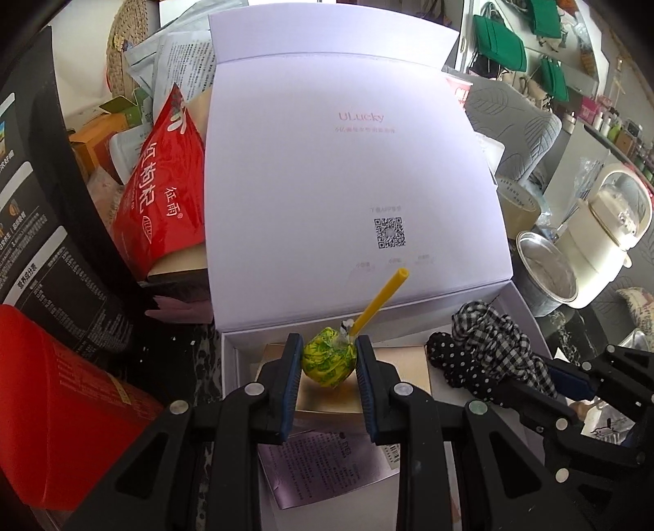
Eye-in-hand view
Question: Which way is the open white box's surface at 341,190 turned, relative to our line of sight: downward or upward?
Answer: up

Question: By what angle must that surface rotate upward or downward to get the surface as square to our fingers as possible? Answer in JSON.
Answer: {"turn": "down", "degrees": 19}

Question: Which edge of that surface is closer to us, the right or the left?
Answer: left

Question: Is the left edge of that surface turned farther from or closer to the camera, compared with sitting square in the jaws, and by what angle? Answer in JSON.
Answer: {"direction": "closer", "degrees": 7}

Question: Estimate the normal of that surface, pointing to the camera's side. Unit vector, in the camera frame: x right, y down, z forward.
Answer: (0.14, -0.10, -0.99)

